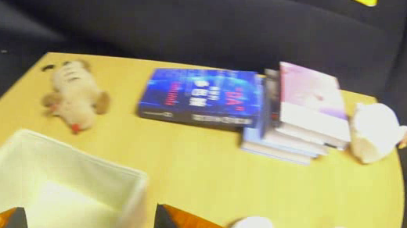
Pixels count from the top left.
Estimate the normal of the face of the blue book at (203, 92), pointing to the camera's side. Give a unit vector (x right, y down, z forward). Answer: x=0.00, y=-0.74, z=-0.67
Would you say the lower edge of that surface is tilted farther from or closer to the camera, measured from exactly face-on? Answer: Closer to the camera
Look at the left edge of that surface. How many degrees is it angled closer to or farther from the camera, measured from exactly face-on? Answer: Farther from the camera by 2 deg
